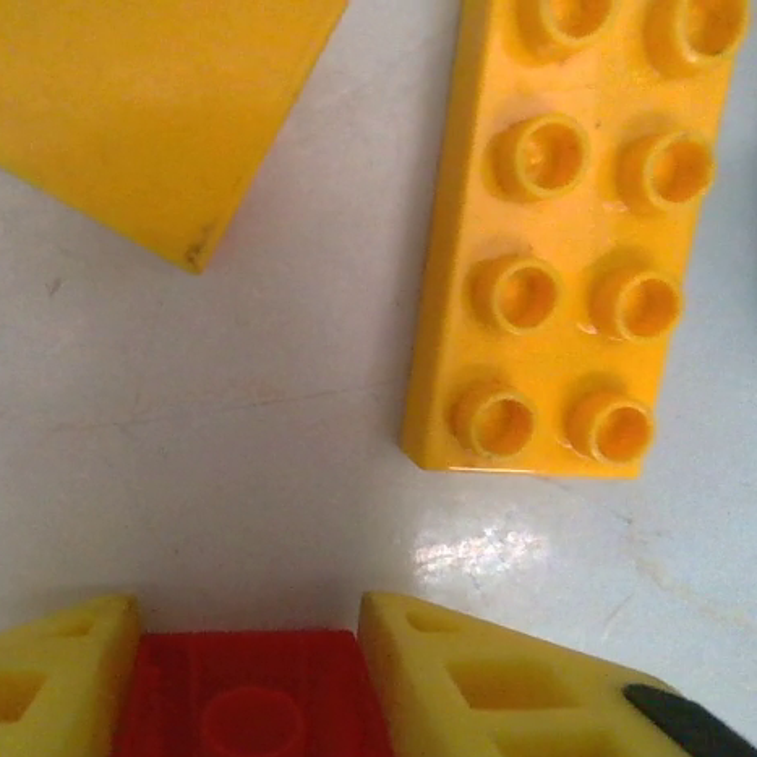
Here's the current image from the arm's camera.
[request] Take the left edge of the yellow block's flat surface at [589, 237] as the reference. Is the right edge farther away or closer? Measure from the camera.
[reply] farther away
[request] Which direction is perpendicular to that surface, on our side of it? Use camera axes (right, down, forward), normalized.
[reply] (0.29, 0.20, -0.94)
